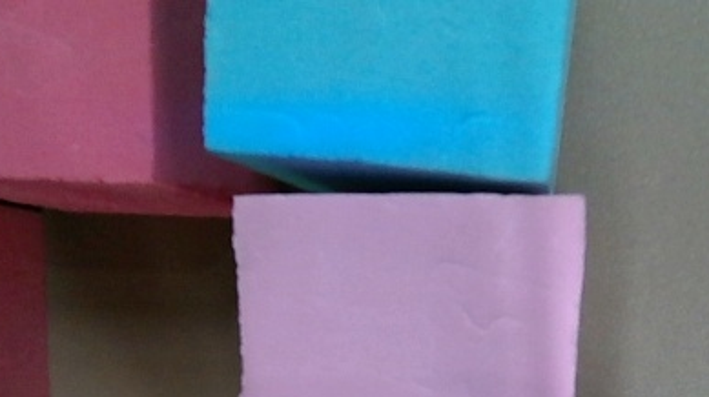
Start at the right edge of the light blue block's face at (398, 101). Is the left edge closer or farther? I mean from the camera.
farther
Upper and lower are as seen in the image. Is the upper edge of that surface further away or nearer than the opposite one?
further away
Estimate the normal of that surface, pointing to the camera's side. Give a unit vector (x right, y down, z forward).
x=-0.25, y=-0.12, z=-0.96
